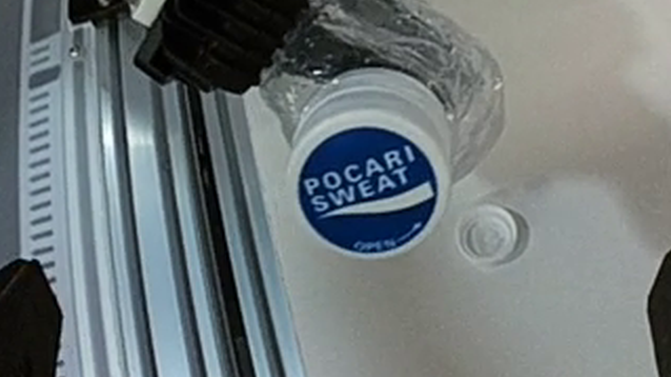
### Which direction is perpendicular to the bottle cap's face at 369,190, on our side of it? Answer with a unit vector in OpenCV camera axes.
(-0.08, 0.39, -0.92)

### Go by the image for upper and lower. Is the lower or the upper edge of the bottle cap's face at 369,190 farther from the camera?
The lower edge

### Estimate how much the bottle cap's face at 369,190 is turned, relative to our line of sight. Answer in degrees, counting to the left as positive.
2

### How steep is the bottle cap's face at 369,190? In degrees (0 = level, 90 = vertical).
45°

